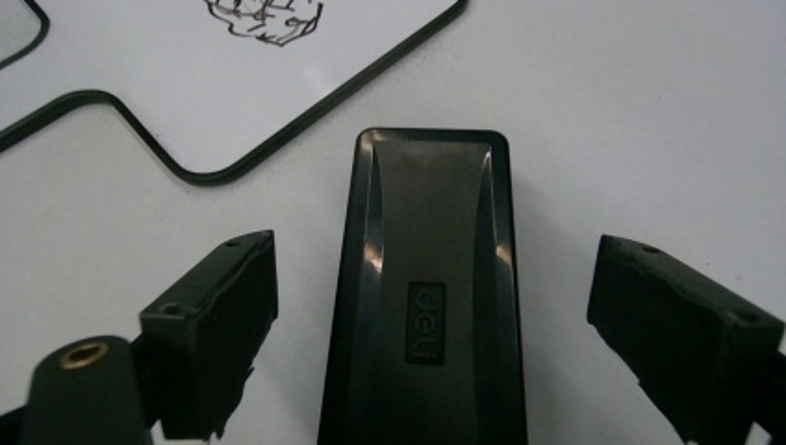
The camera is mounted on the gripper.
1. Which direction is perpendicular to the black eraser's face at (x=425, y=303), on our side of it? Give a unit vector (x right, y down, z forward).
[-0.04, -0.42, -0.91]
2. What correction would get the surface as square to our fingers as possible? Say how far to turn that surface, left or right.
Turn it 4 degrees right.
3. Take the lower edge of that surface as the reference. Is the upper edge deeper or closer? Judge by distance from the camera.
Deeper.
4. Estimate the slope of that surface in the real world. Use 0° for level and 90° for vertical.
1 degree.
